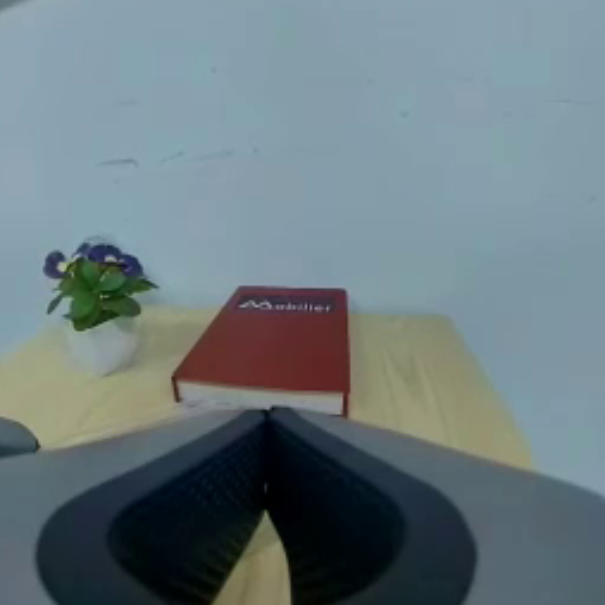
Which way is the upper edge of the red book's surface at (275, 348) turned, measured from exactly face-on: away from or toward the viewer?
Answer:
away from the viewer
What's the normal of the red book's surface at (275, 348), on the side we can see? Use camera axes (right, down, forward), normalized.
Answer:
x=-0.01, y=-0.91, z=-0.42
